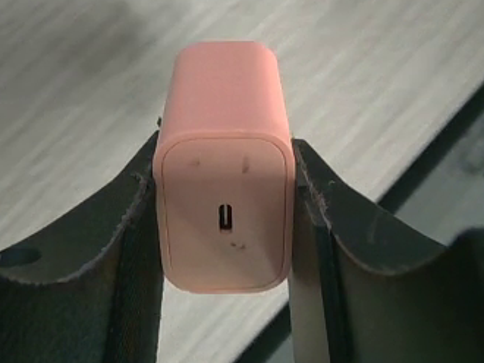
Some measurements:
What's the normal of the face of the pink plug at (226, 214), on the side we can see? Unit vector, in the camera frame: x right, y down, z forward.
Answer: (0.00, 0.54, -0.84)
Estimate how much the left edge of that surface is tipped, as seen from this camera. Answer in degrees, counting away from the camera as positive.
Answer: 2
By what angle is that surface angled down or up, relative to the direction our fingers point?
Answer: 28° up
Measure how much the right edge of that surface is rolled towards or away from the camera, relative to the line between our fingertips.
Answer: 1° towards
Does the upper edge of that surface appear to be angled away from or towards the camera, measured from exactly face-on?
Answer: Towards
